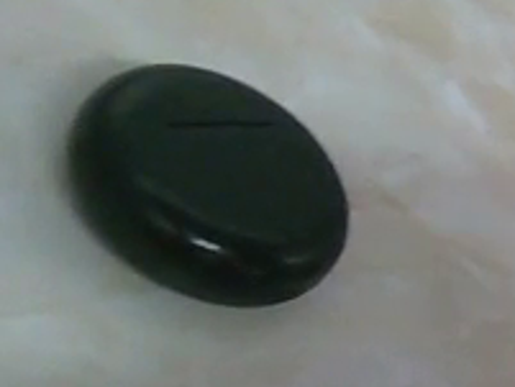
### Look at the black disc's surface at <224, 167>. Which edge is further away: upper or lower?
the upper edge

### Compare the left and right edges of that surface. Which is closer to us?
the left edge

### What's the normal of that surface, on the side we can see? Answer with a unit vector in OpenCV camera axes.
(0.43, -0.56, -0.71)

